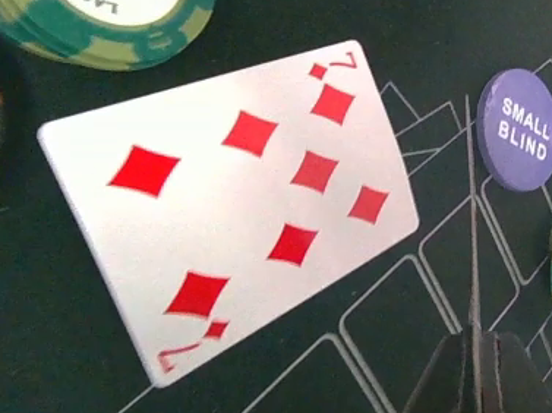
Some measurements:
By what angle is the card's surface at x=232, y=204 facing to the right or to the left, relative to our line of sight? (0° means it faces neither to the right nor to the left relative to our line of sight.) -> Right by 23 degrees.
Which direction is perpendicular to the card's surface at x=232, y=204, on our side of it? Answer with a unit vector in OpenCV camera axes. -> [0.46, -0.01, -0.89]
